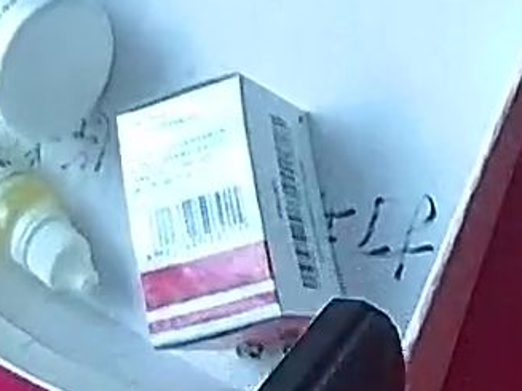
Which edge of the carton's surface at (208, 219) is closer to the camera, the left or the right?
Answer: the right edge
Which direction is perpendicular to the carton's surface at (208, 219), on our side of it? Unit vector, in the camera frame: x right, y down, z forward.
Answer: x=-0.45, y=-0.13, z=-0.88
